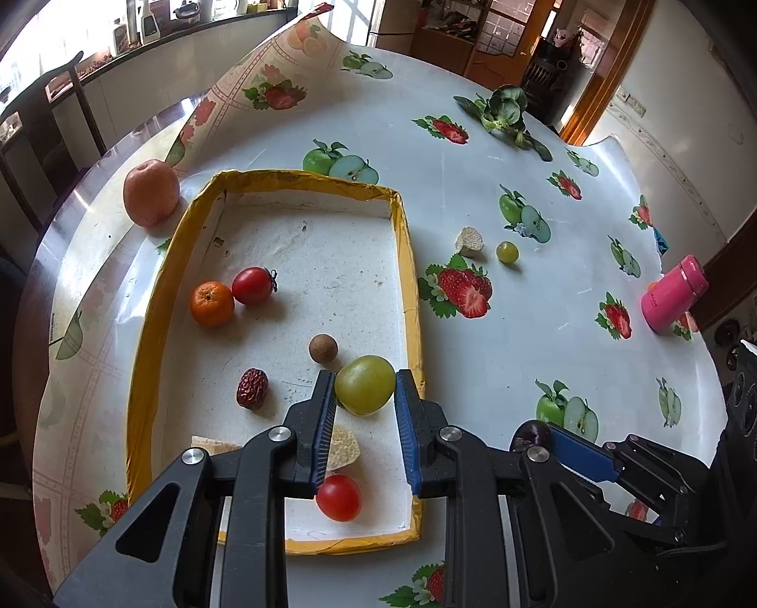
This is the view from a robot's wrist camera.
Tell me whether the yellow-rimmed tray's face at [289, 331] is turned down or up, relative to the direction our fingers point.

Up

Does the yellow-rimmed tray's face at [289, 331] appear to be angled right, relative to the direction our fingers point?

Yes

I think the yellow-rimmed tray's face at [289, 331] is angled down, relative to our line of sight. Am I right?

No

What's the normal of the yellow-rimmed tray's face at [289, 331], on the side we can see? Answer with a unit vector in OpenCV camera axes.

[0.21, -0.46, -0.86]

